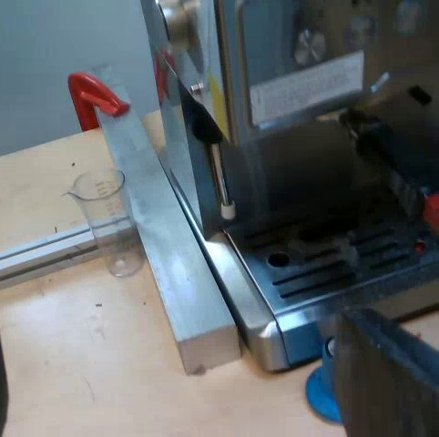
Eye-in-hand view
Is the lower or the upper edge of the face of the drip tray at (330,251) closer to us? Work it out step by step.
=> Normal (right, down, forward): [-0.11, -0.75, -0.65]
Result: The lower edge.
